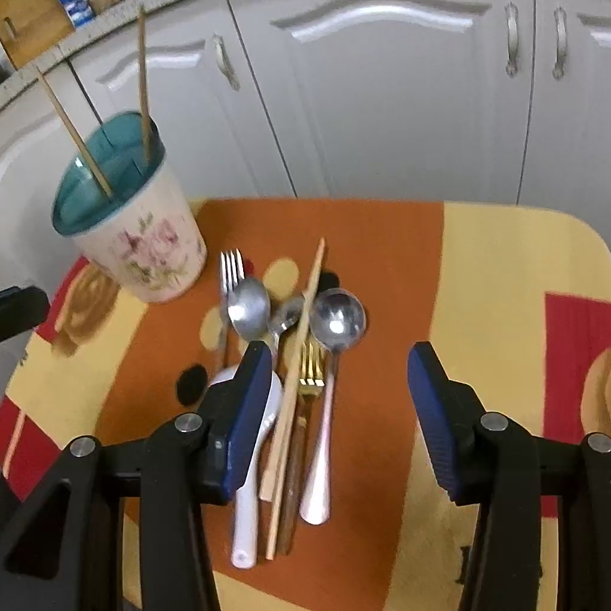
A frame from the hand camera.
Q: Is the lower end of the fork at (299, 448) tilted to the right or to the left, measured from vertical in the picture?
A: Left
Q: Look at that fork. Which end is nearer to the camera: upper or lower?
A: Lower
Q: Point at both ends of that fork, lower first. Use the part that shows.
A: (281, 554) and (317, 339)
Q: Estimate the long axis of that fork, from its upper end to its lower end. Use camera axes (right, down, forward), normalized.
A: (-0.17, 0.84, -0.51)
